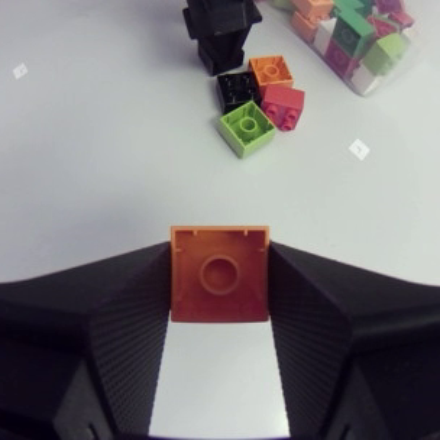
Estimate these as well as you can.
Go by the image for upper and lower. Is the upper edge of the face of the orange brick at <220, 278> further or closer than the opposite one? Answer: Closer.
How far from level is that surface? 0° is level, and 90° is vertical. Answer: 25°.
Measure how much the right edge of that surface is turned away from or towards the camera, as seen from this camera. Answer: Towards by 4°.
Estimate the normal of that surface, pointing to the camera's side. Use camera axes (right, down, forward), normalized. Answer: x=-0.06, y=0.15, z=-0.99
